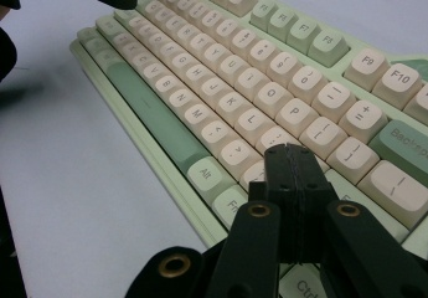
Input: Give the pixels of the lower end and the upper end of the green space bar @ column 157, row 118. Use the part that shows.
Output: column 196, row 166 and column 113, row 64
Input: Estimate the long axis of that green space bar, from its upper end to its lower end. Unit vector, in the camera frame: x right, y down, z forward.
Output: [0.54, 0.60, -0.60]
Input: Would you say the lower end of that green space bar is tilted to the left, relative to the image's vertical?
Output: No
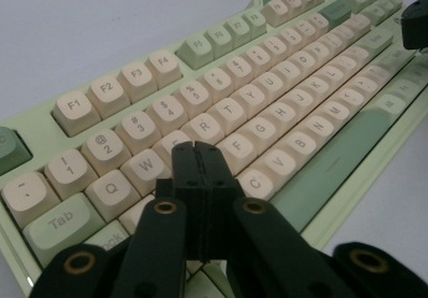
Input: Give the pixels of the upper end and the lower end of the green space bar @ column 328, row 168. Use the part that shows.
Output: column 380, row 111 and column 283, row 219
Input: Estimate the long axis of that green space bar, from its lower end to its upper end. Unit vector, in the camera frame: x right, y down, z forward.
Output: [0.66, -0.52, 0.54]
